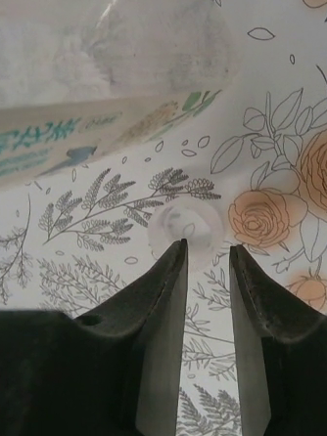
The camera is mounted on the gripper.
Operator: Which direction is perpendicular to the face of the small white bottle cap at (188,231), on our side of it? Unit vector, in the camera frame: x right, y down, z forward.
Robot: [-0.48, 0.33, -0.81]
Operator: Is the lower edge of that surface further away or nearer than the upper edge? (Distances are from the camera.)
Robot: Further away
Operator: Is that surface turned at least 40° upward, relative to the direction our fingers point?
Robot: Nope
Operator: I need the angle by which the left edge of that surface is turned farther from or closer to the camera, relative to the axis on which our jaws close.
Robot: 21° farther
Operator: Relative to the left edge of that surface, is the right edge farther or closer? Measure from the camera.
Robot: Closer
